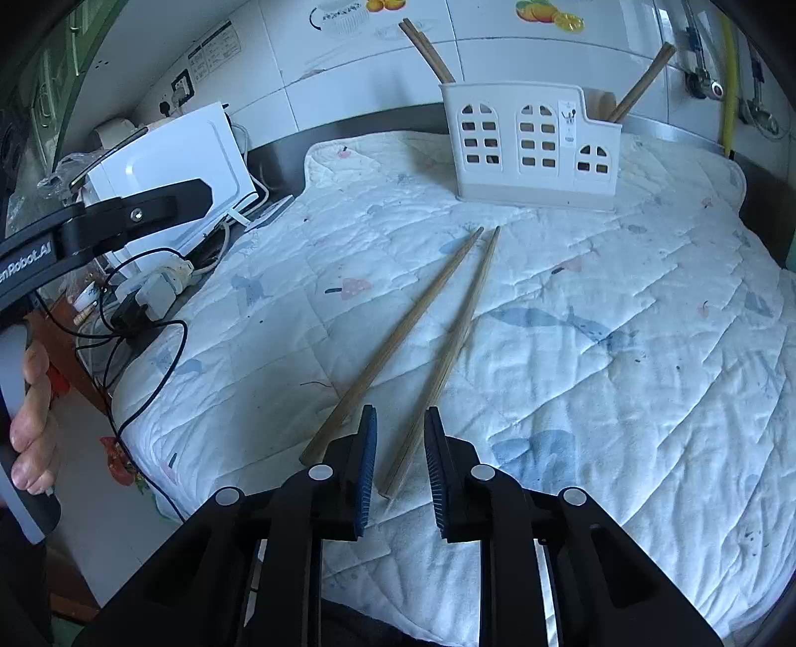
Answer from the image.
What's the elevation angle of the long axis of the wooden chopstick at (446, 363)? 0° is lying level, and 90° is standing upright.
1°.
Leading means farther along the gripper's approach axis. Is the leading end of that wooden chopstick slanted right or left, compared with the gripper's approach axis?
Right.
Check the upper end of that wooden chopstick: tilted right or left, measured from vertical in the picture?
Right.
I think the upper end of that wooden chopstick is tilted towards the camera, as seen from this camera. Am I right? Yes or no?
No.
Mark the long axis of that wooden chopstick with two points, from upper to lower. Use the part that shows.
(499, 226) and (384, 496)
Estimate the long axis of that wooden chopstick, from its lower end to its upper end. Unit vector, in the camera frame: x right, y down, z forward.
[0.41, -0.70, 0.58]
